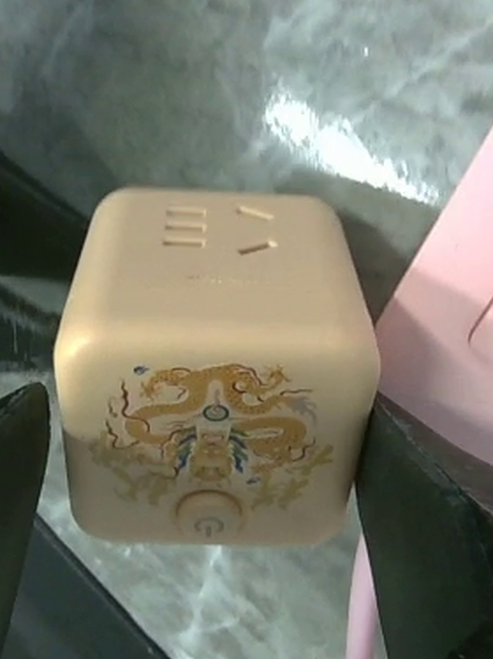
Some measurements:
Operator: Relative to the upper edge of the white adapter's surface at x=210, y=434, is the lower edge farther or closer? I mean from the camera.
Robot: farther
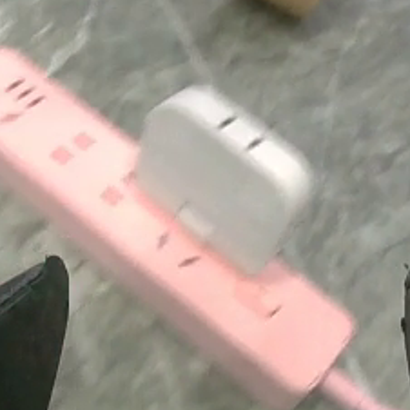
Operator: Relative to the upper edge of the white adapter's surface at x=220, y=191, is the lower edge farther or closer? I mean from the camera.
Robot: farther
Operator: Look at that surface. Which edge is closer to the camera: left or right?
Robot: right
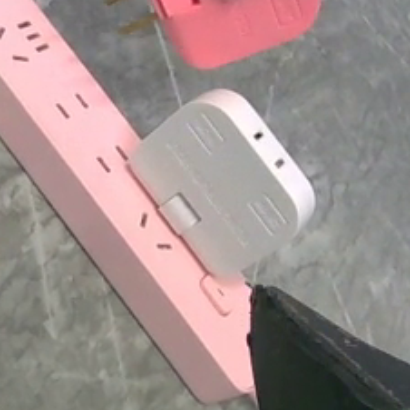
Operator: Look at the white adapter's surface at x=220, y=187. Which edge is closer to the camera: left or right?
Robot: right
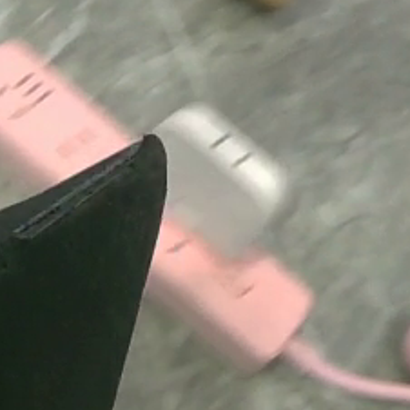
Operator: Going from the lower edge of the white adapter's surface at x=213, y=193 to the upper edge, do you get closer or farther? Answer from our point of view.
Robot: closer
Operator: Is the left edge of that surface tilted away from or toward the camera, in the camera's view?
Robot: away
